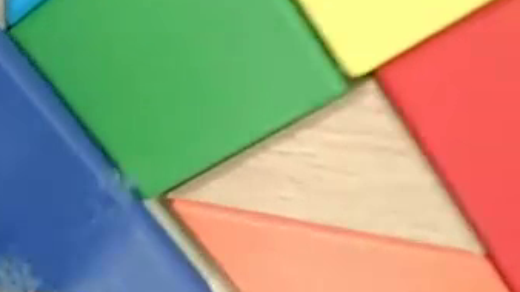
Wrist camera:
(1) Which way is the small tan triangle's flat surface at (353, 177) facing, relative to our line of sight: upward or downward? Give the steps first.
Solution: Normal (right, down, forward): [0.07, 0.41, -0.91]
Result: Down
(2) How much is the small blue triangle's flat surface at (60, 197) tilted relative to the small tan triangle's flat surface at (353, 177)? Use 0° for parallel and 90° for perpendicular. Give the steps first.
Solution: Normal (right, down, forward): [0.08, 0.43, -0.90]
Other normal: [0.07, 0.41, -0.91]
Result: 2°
